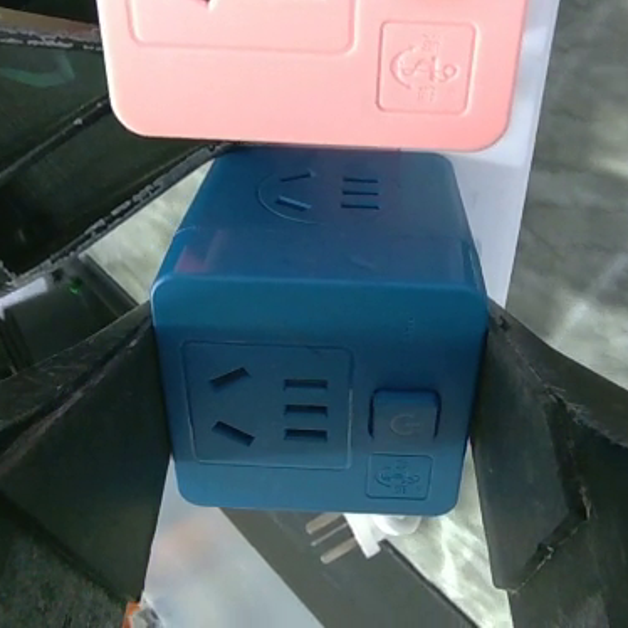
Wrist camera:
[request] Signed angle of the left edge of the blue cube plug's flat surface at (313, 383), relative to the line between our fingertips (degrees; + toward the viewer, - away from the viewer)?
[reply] -2
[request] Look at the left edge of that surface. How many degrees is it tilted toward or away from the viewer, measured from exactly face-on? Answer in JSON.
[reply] {"direction": "away", "degrees": 7}
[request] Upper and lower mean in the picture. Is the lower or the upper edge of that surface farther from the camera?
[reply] lower
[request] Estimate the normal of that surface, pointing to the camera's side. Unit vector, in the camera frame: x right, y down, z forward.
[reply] [-0.10, 0.53, -0.84]
